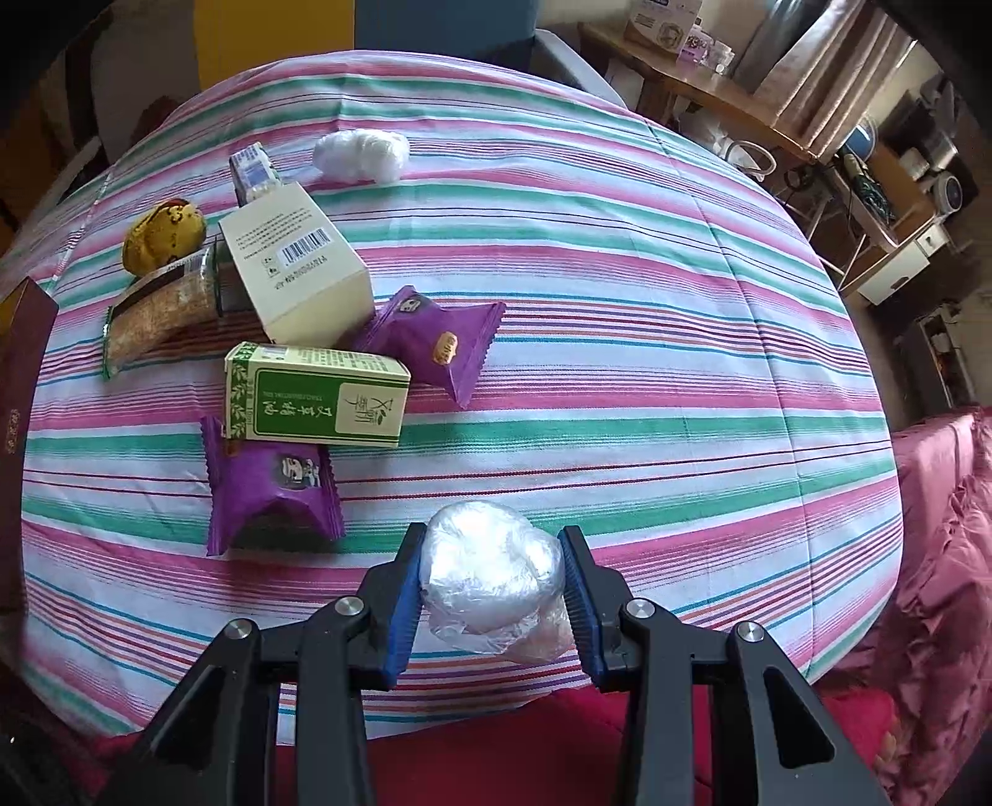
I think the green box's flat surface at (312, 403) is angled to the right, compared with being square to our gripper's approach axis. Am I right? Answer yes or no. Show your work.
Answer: Normal (right, down, forward): (0.44, 0.32, -0.84)
Fingers: (-0.01, -0.18, 0.98)
Result: yes
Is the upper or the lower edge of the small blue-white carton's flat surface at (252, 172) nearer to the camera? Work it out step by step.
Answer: Normal (right, down, forward): (0.12, -0.34, -0.93)
Result: lower
